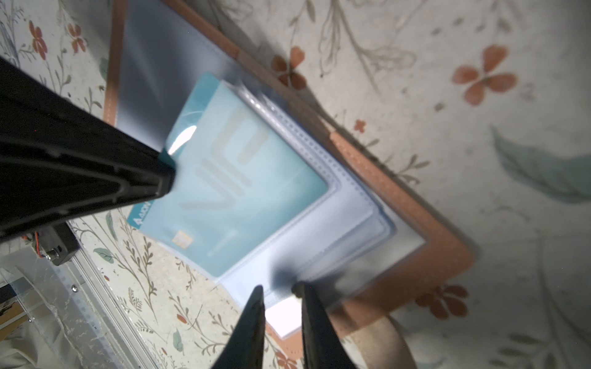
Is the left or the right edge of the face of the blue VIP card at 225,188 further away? Left.
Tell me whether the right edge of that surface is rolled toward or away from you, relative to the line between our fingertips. Toward.
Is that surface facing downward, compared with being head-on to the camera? Yes.
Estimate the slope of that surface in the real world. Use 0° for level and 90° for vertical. 11 degrees.
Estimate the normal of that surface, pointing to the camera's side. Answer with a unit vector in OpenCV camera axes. x=-0.19, y=0.40, z=-0.90
